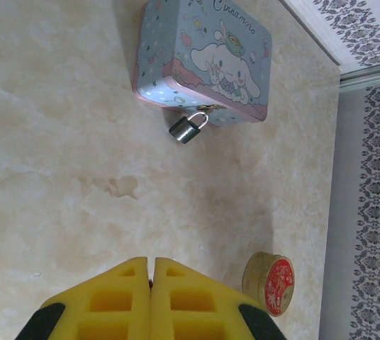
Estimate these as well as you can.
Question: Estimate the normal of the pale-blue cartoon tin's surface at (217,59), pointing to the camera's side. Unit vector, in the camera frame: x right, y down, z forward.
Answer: x=0.70, y=0.00, z=-0.71

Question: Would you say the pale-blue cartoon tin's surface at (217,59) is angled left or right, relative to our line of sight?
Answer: right

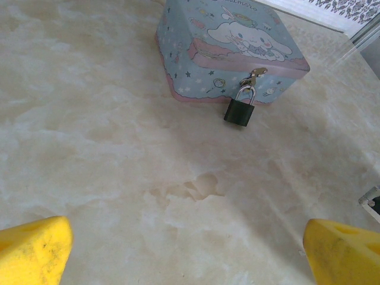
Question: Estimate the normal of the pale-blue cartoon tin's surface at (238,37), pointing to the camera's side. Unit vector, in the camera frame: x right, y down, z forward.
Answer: x=0.39, y=-0.47, z=-0.79

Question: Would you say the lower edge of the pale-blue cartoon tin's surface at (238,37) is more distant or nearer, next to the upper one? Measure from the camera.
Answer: nearer

